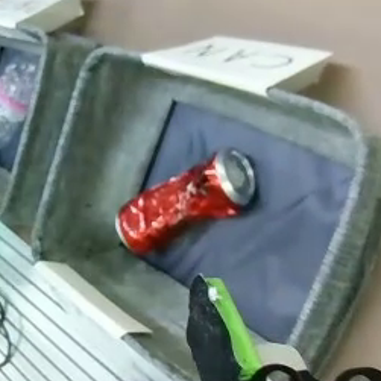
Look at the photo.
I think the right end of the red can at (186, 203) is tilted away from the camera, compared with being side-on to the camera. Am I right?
No.
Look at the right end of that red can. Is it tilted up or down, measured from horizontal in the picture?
Up.
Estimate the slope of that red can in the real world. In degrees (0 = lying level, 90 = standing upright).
5°.
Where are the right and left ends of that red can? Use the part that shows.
(255, 171) and (117, 233)
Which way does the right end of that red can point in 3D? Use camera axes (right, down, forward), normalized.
[0.82, -0.37, -0.43]
